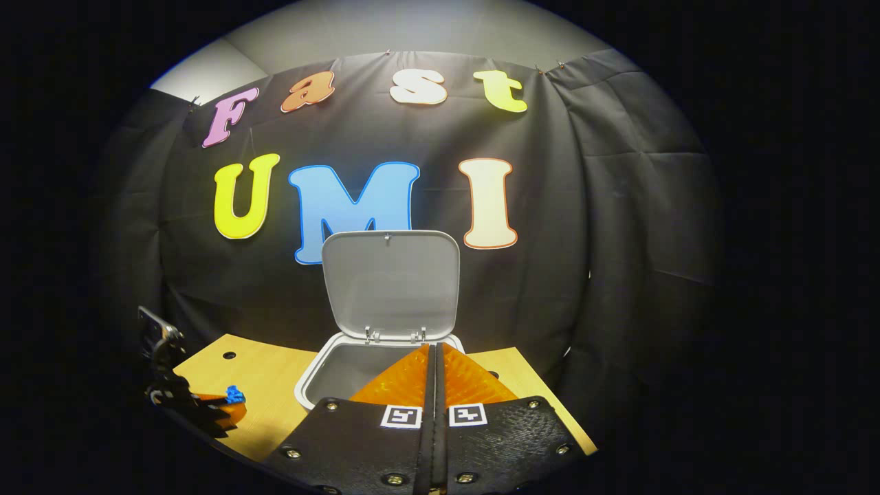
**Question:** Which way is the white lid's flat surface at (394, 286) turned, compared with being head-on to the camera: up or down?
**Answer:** Down.

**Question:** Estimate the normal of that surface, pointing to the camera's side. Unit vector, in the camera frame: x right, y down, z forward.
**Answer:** [0.07, 0.30, -0.95]

